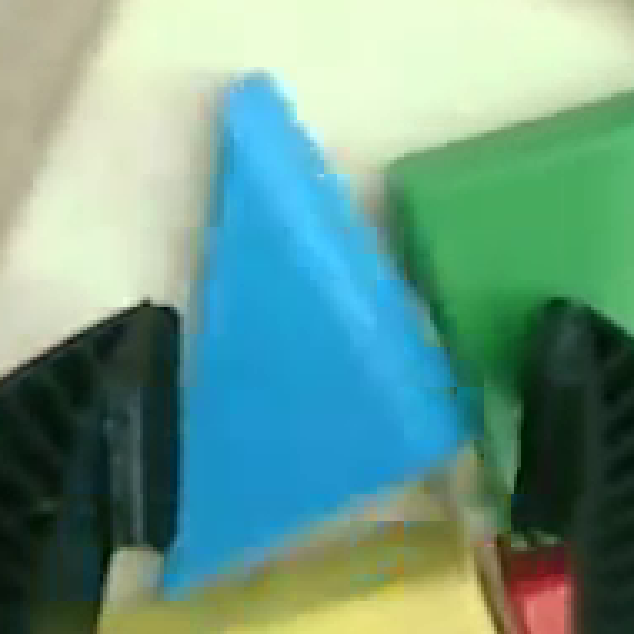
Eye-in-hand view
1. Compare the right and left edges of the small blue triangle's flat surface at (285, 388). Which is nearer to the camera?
Right
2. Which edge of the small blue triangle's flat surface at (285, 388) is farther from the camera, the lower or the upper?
Lower
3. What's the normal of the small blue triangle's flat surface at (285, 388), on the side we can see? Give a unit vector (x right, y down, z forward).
x=-0.17, y=0.42, z=-0.89
